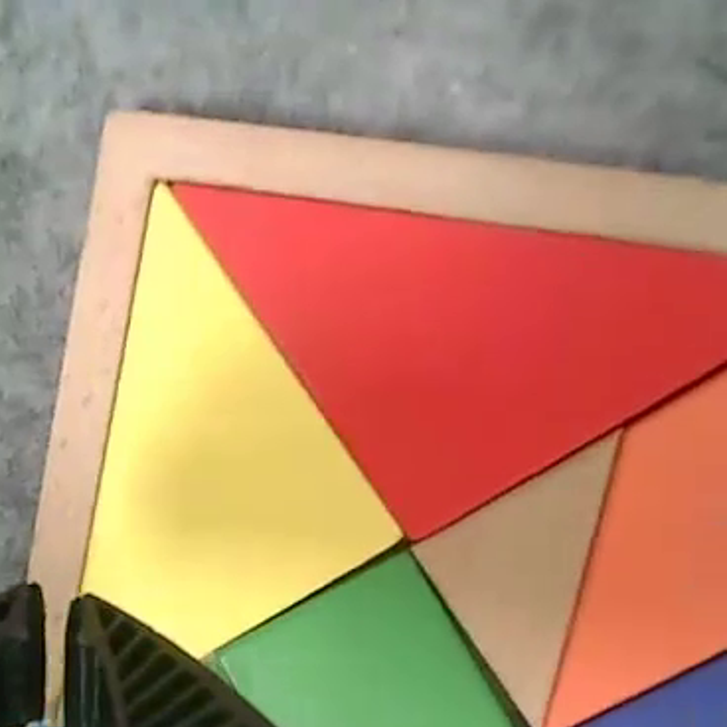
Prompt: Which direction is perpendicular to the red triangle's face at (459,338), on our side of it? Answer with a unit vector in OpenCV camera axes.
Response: (-0.01, -0.02, -1.00)

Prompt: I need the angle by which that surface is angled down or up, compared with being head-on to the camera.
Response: up by 3 degrees

